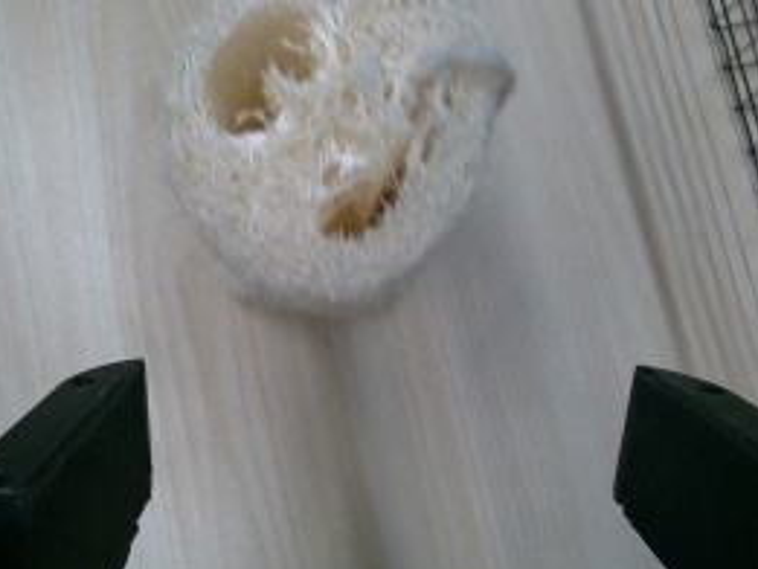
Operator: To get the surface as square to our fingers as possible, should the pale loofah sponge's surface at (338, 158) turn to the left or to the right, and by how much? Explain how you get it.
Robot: Normal (right, down, forward): [-0.07, -0.01, -1.00]
Fingers: [-0.09, -0.21, 0.97]
Result: Turn it to the right by 10°.
